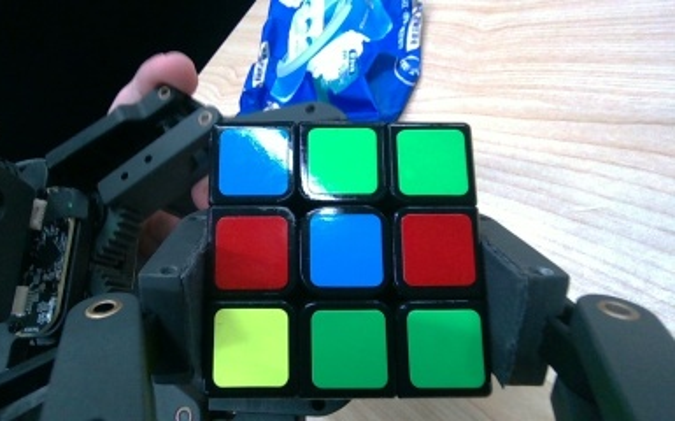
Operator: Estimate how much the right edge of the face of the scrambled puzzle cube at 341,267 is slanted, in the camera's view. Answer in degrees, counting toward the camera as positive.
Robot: -6
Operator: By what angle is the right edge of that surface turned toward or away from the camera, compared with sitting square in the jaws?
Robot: 0 degrees
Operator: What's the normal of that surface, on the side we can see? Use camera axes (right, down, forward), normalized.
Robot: (0.10, -0.20, -0.98)
